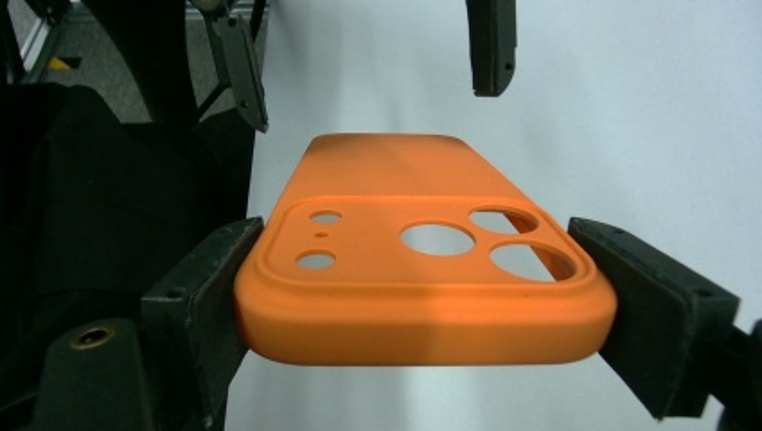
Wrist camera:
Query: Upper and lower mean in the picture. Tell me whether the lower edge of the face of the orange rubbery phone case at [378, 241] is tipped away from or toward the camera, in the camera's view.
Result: Toward the camera
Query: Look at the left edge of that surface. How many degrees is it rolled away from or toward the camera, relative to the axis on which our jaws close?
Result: Toward the camera by 1°
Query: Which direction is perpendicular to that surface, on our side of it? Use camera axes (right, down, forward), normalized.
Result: (0.03, -0.89, -0.46)
